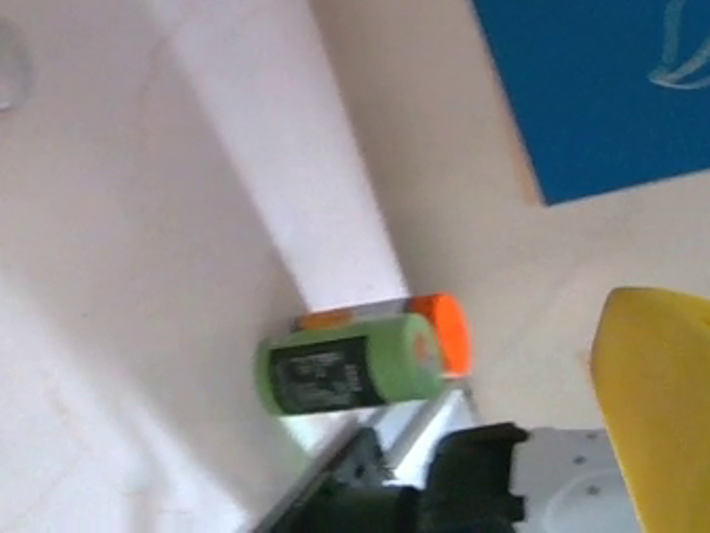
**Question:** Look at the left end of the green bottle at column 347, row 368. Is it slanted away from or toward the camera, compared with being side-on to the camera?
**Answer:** away from the camera

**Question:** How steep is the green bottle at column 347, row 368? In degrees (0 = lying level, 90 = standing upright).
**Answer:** 87°

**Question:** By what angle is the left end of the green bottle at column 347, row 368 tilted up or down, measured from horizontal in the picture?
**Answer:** down by 11°

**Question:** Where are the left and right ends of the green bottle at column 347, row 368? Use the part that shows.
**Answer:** column 257, row 385 and column 439, row 350

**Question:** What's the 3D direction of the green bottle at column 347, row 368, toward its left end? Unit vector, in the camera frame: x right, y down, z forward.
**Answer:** (-0.88, 0.24, 0.41)

